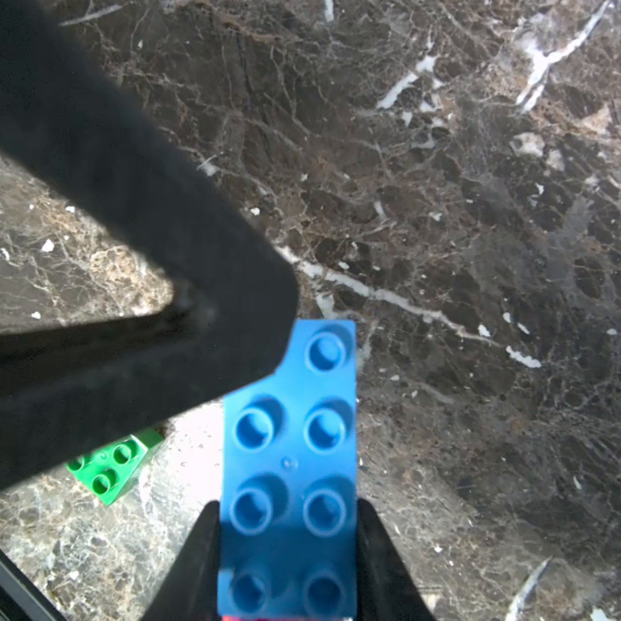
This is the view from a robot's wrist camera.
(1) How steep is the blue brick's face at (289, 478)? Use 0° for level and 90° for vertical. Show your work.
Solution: Normal (right, down, forward): [-0.06, -0.11, -0.99]
Up: [0.01, -0.09, -1.00]
Result: 4 degrees.
